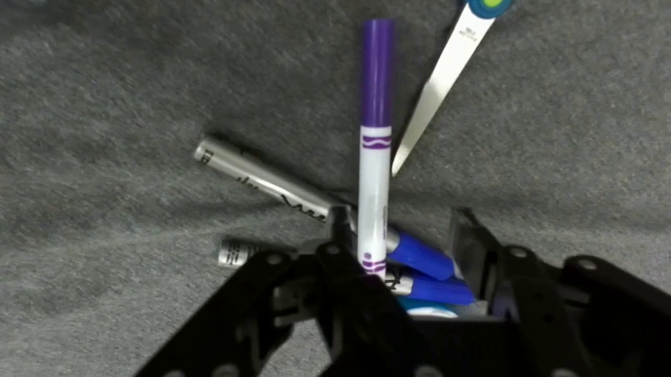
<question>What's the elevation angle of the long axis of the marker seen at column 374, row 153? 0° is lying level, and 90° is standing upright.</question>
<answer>7°</answer>
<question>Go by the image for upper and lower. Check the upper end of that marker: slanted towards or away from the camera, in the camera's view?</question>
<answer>towards</answer>
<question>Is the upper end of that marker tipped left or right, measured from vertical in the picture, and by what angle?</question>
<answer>3° right</answer>
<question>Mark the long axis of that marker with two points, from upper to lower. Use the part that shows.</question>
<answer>column 380, row 19 and column 369, row 278</answer>
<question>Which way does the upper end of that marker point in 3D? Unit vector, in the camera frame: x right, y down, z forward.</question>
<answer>[0.00, -0.92, -0.39]</answer>
